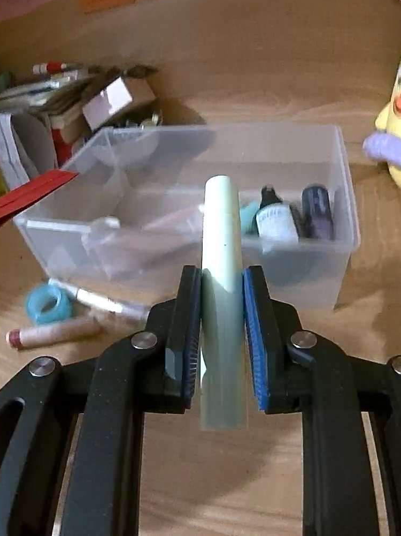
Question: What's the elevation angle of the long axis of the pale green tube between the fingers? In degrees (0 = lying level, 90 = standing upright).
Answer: 15 deg

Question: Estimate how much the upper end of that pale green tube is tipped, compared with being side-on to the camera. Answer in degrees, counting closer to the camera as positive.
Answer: -24

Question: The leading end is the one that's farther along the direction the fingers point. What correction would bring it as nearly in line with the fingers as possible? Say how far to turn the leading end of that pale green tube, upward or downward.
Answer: turn it down by 36 deg

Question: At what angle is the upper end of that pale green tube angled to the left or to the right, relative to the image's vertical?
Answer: left by 1 deg

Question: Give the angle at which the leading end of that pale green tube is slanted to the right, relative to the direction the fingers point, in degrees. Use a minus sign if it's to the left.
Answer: -1

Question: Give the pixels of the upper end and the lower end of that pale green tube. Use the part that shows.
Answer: x=220, y=175 and x=225, y=430

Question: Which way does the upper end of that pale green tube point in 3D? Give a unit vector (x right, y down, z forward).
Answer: x=0.02, y=-0.90, z=0.44

